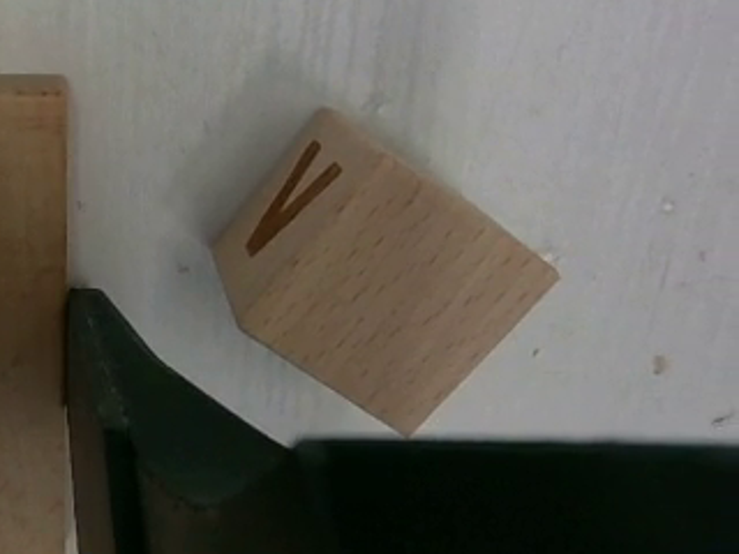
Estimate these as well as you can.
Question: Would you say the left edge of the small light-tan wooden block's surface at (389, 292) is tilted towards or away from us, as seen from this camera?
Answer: Towards

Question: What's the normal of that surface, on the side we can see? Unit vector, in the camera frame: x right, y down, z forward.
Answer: x=0.33, y=0.33, z=-0.89

